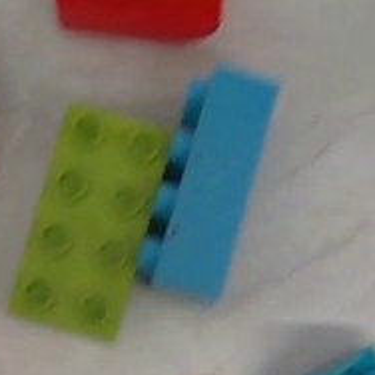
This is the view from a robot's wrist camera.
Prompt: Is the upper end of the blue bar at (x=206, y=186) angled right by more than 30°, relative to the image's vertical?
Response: no

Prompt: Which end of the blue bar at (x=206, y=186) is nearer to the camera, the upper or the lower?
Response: the lower end

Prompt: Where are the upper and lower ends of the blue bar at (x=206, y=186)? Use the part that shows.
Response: (x=241, y=72) and (x=173, y=294)

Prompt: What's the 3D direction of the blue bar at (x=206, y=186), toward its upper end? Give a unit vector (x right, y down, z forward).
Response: [0.29, -0.93, 0.22]

